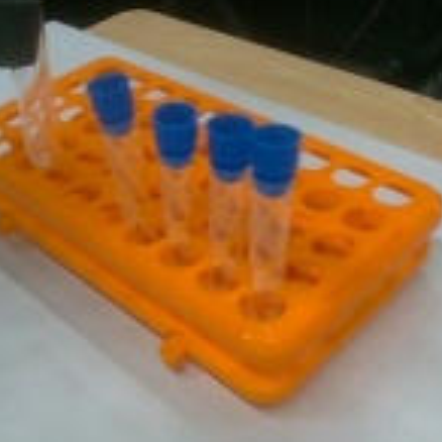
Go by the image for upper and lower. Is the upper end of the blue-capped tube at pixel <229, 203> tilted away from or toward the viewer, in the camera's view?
toward
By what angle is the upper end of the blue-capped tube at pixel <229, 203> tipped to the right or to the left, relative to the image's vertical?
2 deg right
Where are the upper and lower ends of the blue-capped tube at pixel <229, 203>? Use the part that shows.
<233, 116> and <225, 289>
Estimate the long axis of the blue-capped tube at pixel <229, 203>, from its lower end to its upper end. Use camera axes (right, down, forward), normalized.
(0.02, -0.69, -0.72)
